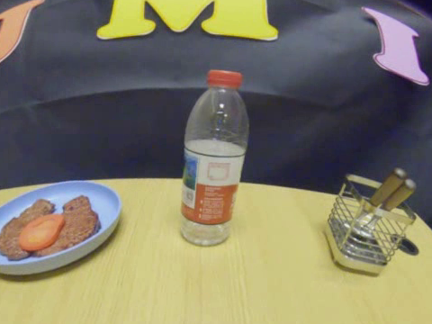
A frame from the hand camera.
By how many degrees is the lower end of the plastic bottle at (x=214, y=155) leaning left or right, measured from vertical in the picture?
7° left
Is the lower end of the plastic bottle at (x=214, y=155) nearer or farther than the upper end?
Farther
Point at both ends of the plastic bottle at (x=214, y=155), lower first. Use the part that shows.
(x=203, y=245) and (x=223, y=70)
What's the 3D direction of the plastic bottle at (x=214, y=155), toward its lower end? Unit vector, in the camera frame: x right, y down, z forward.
(-0.10, 0.97, 0.21)
